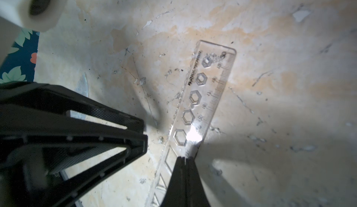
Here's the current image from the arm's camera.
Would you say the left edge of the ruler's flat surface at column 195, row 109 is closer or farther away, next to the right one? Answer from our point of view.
farther away
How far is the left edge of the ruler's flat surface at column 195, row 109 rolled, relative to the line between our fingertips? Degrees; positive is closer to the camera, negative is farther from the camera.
-29
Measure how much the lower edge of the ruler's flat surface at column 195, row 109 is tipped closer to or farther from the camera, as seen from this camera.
farther from the camera by 7°
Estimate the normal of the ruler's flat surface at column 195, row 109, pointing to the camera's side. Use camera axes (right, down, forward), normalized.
x=-0.52, y=0.07, z=-0.85
